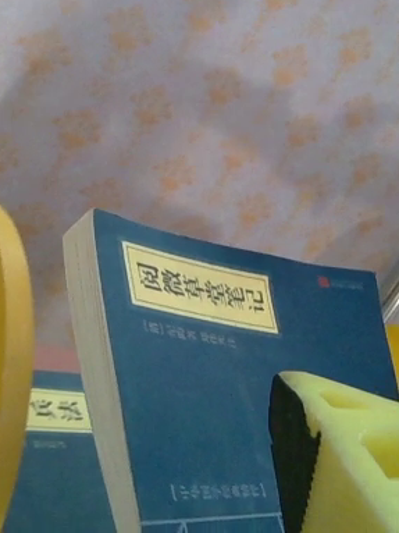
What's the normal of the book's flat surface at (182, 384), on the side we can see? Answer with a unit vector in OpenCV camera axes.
[0.65, -0.49, -0.57]

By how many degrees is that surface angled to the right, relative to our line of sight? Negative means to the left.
43

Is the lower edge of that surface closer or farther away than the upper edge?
closer

